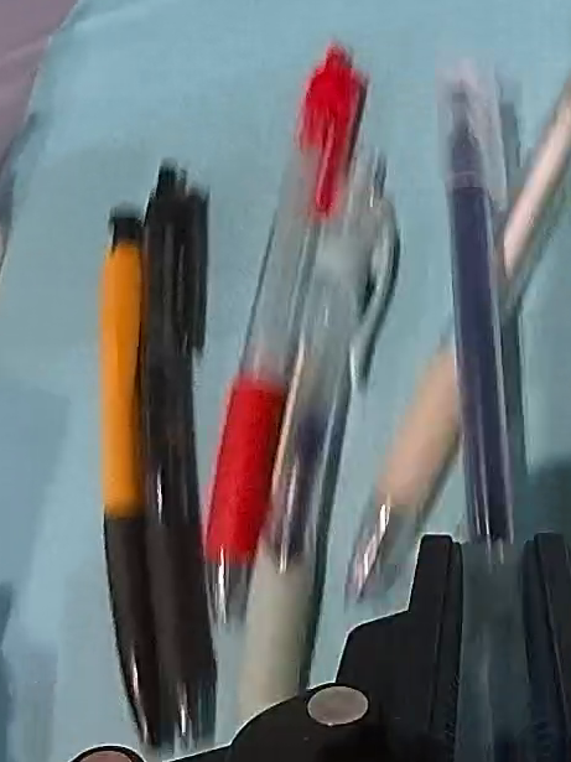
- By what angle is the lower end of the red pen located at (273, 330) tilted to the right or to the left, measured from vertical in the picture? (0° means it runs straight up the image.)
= to the left by 13°
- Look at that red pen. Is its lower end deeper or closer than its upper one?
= closer
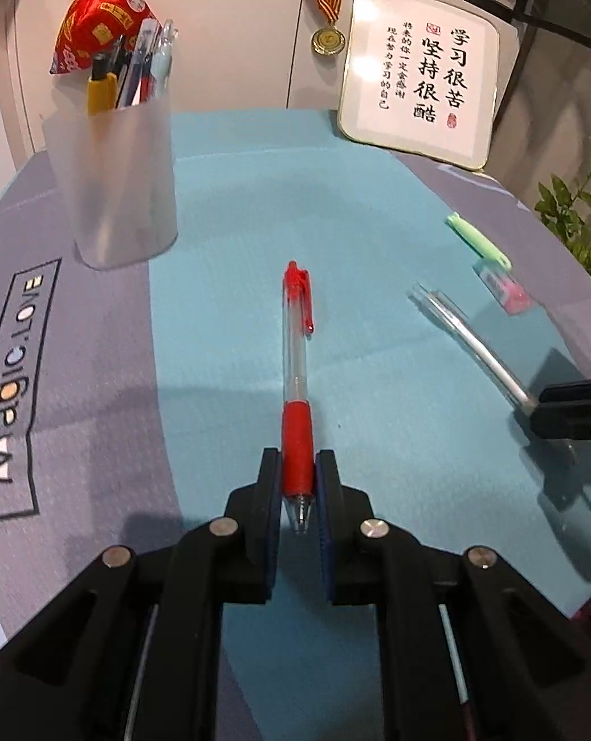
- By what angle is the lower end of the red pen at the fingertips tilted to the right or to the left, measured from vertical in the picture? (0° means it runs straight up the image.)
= 0°
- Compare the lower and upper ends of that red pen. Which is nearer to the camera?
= the lower end
